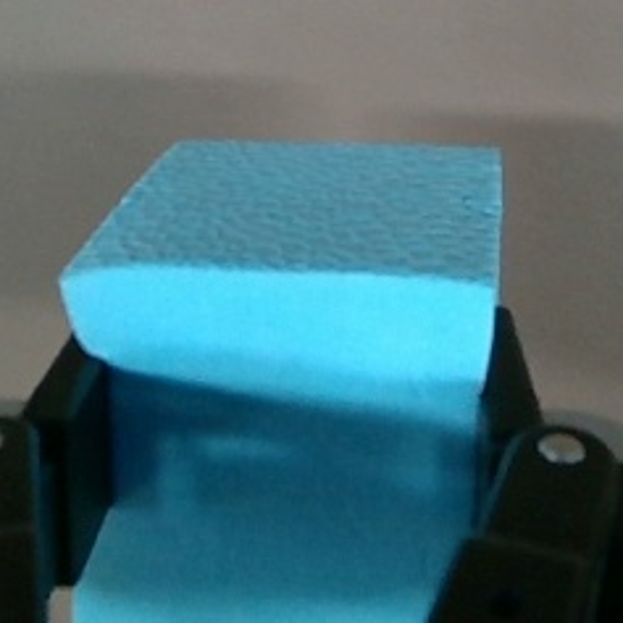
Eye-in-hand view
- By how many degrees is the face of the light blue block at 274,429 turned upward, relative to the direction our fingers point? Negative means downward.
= -4
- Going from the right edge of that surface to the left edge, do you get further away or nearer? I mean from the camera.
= Further away
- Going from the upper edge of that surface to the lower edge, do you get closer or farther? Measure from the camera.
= Farther
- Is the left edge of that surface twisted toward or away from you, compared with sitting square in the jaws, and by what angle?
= Away by 6 deg
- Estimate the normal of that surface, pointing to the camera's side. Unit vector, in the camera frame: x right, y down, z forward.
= x=-0.16, y=0.43, z=-0.89
